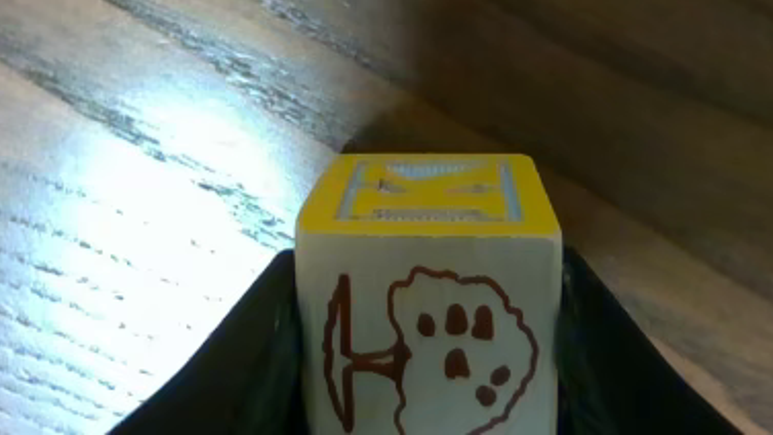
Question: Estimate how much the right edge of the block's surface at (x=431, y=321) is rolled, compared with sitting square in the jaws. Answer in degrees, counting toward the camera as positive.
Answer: 0

